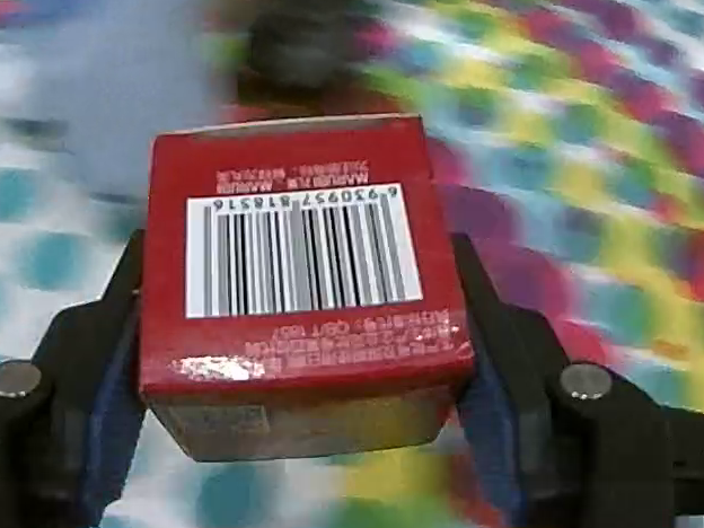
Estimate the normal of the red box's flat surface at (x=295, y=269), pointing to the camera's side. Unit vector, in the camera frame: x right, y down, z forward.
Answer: [0.04, -0.36, -0.93]
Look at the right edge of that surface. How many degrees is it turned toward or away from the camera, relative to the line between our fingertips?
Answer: Toward by 1°.
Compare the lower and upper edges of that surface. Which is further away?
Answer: Upper.
